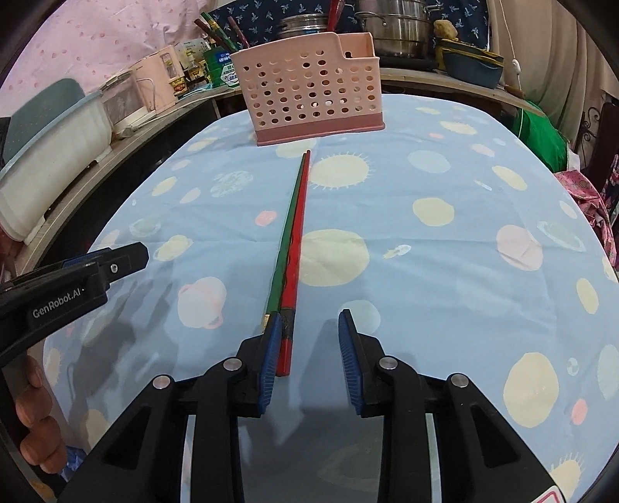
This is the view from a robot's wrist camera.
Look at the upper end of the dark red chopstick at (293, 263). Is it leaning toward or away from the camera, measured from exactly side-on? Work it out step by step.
Ends: upper (308, 150); lower (282, 376)
Axis, lower to upper (right, down, forward): [0.05, -0.76, 0.65]
Result: away
